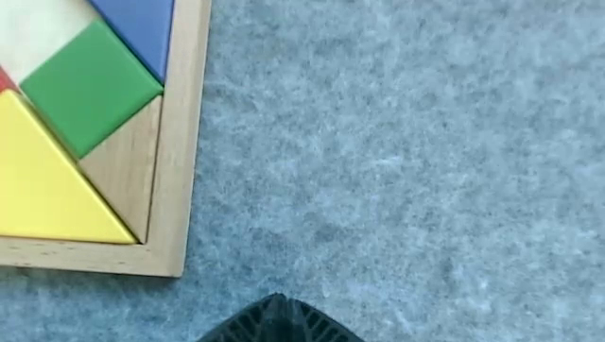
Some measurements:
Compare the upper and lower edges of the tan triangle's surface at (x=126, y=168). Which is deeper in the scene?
Upper.
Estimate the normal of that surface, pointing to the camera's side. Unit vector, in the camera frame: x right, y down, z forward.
x=-0.04, y=-0.24, z=-0.97
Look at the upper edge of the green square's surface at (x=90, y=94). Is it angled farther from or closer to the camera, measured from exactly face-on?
Farther.
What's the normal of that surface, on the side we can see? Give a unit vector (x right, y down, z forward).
x=-0.06, y=-0.25, z=-0.97
